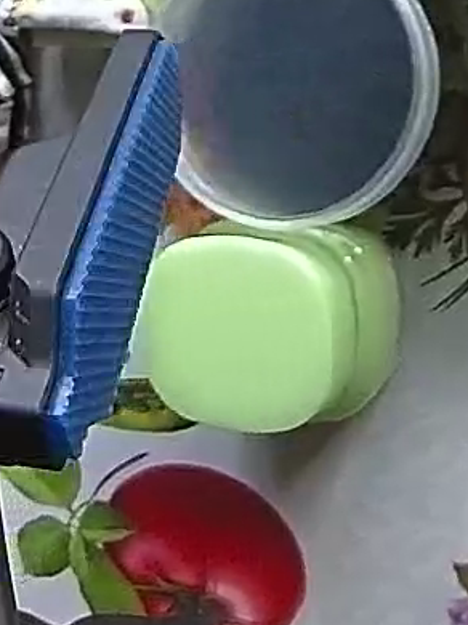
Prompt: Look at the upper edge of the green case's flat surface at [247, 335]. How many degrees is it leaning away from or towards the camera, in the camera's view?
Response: Towards the camera by 11 degrees.

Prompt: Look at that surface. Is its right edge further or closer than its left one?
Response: Closer.

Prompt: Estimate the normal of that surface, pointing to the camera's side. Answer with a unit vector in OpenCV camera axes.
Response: [-0.40, 0.15, -0.90]

